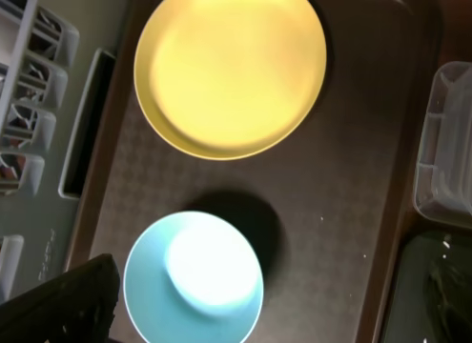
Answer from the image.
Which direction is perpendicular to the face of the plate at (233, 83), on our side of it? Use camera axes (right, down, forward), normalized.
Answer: x=-0.28, y=-0.06, z=-0.96
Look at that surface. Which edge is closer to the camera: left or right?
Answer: right
